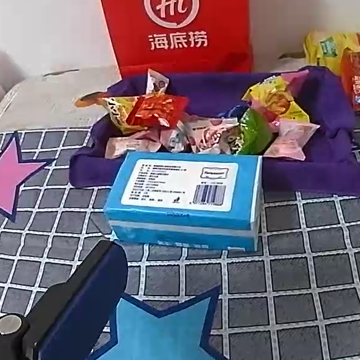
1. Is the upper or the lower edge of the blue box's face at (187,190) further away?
upper
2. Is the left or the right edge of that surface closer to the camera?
right
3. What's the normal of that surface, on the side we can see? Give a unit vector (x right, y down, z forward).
x=-0.20, y=-0.66, z=-0.72
